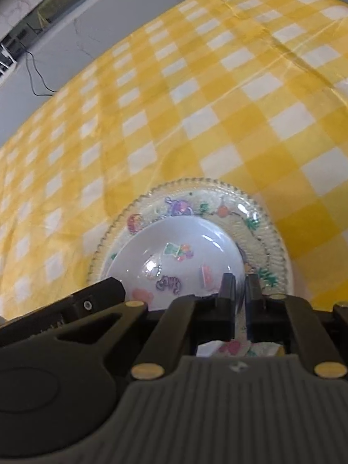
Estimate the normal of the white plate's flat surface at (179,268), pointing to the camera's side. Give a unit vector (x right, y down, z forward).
x=-0.50, y=-0.28, z=-0.82
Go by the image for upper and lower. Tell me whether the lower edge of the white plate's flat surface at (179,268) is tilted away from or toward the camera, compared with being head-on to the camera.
Toward the camera.
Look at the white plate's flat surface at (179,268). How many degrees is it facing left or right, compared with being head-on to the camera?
Left by 30°.
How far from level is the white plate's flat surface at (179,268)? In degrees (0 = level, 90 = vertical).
6°.
